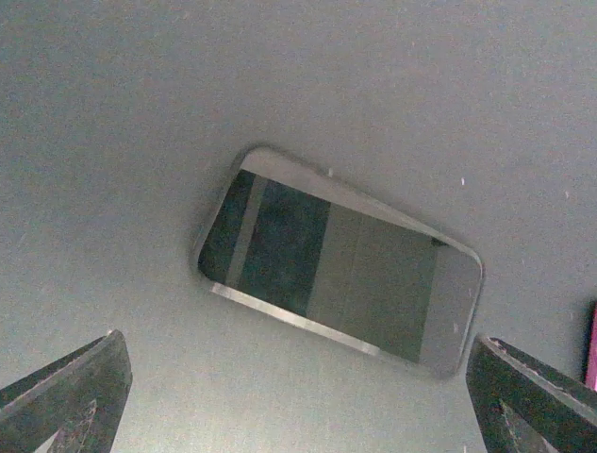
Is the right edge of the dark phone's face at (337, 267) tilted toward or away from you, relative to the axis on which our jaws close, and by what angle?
18 degrees away.
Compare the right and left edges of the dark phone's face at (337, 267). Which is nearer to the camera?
Left.
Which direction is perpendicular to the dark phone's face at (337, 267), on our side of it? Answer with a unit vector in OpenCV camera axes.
(0.30, -0.11, -0.95)
